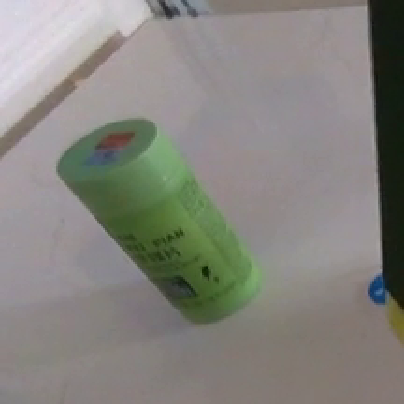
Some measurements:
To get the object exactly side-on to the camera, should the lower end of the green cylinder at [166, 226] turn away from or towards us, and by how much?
turn it 29 degrees towards us

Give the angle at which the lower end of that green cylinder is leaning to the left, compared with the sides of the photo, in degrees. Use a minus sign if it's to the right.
-40

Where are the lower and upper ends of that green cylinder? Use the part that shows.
[235, 310] and [90, 133]

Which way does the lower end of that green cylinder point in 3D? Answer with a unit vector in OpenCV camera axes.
[0.49, 0.74, 0.47]

